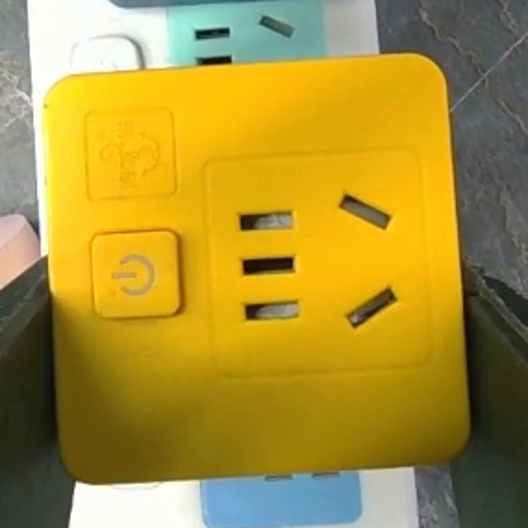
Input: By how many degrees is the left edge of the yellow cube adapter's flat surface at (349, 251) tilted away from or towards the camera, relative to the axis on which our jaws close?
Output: 1 degree away from the camera.
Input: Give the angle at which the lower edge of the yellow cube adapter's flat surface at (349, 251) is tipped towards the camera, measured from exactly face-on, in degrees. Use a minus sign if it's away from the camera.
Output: -3
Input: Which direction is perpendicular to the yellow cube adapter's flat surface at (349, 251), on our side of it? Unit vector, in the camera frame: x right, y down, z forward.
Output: (-0.03, 0.08, -1.00)
